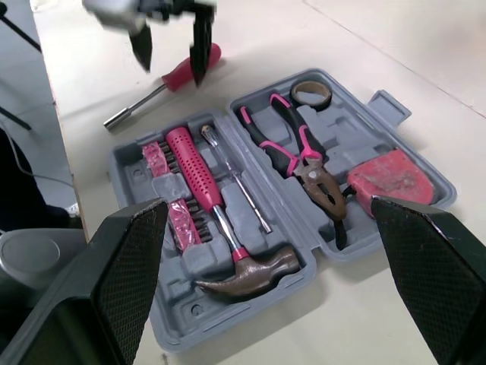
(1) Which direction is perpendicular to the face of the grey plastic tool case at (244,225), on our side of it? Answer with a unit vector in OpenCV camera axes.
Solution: [-0.12, -0.54, -0.83]
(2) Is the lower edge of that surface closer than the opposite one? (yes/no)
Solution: yes
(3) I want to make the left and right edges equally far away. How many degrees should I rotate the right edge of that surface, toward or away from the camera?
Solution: turn it away from the camera by 7 degrees
